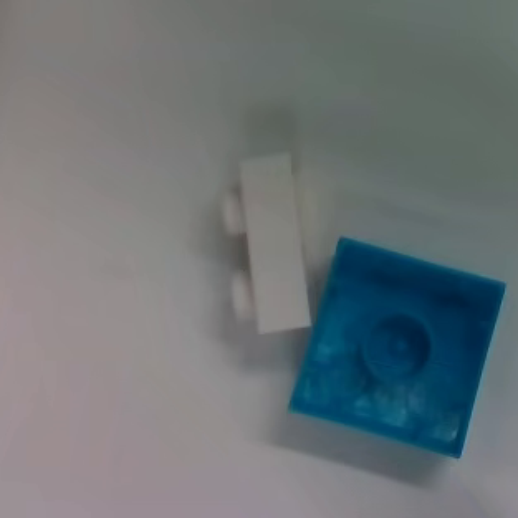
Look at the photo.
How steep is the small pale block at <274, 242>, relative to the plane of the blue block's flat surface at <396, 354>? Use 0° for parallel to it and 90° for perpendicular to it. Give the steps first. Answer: Ends: upper <264, 156>; lower <283, 330>
Axis, lower to upper (right, down, forward): [-0.12, -0.99, 0.04]
Other normal: [-0.19, -0.05, -0.98]
Result: 2 deg.
